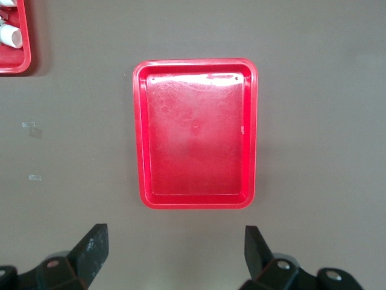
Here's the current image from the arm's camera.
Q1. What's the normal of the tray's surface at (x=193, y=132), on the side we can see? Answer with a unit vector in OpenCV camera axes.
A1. x=-0.04, y=0.17, z=-0.98

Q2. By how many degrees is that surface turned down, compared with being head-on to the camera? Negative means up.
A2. 7

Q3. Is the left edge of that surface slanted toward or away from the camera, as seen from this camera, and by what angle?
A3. 2° away from the camera

